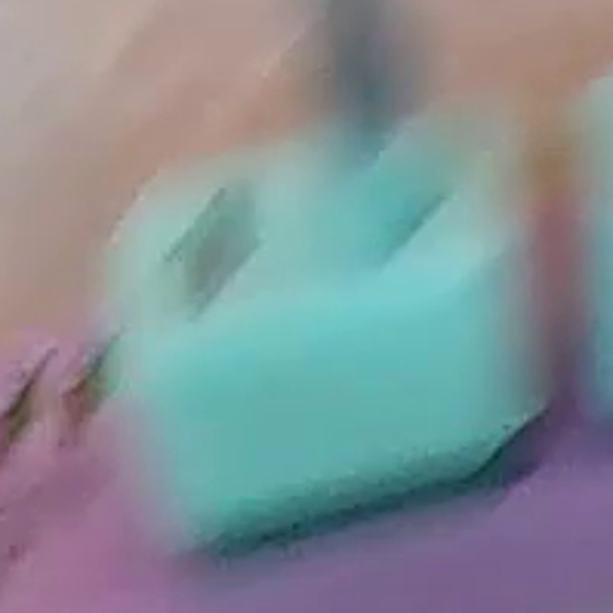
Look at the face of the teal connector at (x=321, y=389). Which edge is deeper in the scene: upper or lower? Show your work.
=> Normal (right, down, forward): x=0.11, y=0.73, z=-0.67
Result: The lower edge.
